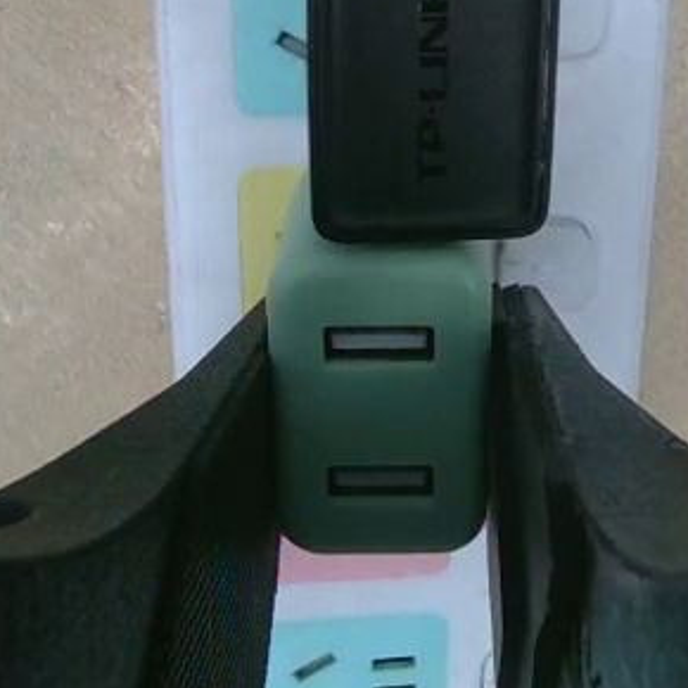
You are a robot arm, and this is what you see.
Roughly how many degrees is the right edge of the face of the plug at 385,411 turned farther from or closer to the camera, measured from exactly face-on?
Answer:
0 degrees
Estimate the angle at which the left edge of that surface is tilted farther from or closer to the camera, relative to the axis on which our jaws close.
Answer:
4 degrees closer
